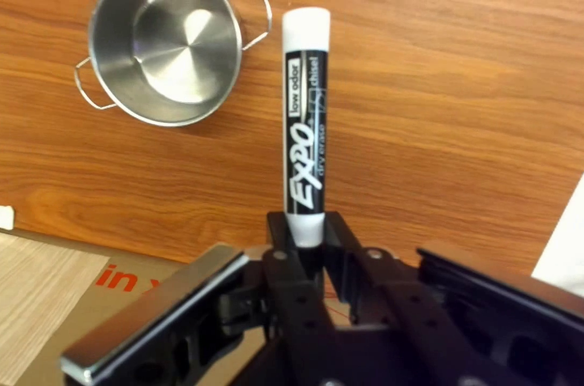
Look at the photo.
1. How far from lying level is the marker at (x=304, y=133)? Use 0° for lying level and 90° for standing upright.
10°
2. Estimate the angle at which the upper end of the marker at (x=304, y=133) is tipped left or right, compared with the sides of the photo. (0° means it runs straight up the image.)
2° right
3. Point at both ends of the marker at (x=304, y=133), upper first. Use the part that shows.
(x=308, y=7) and (x=300, y=247)
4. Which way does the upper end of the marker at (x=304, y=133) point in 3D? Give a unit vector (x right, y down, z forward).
[0.03, -0.98, -0.21]
